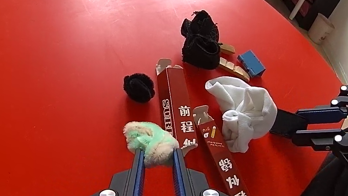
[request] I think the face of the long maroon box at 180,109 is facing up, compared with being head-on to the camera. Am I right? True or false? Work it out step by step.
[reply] Normal (right, down, forward): [0.20, -0.55, -0.81]
Result: true
